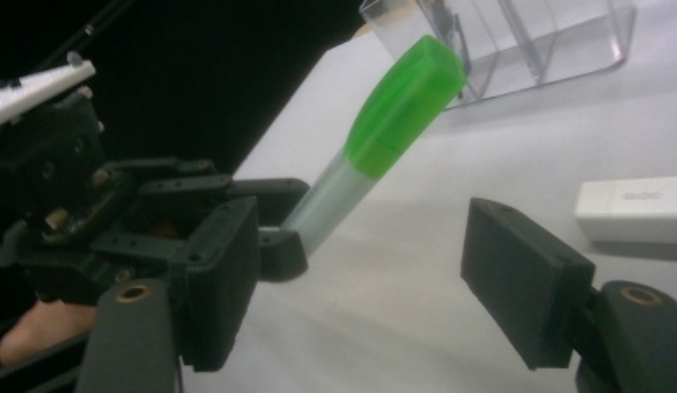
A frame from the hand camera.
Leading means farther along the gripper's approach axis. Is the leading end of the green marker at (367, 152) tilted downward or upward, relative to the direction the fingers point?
Down.

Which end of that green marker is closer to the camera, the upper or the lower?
Upper.

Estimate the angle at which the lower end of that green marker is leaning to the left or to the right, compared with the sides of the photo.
38° left.

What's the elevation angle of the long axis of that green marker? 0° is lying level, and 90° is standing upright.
23°.

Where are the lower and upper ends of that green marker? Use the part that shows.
(295, 245) and (447, 49)

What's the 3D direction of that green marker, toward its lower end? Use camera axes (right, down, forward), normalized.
(-0.48, 0.61, 0.63)

